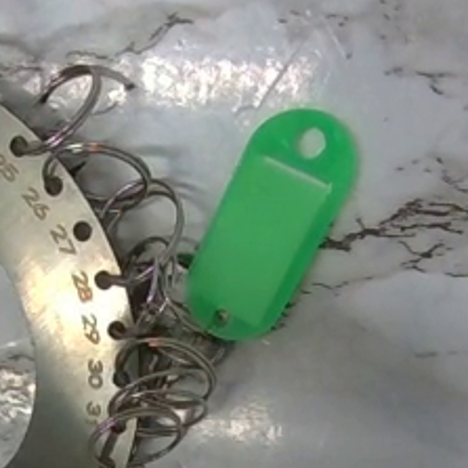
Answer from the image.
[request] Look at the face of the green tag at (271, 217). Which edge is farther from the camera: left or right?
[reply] the left edge
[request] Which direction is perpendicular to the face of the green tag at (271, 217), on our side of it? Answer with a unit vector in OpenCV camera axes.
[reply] (-0.21, -0.01, -0.98)
